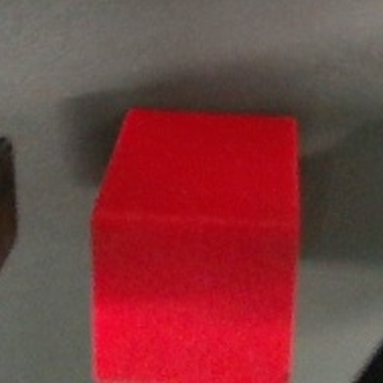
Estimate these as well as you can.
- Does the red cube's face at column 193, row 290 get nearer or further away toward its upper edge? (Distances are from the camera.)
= Nearer.
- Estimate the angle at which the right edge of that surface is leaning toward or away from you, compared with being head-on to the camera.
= 6° toward me.
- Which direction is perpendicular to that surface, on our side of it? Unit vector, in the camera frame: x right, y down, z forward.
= [-0.08, 0.53, -0.84]
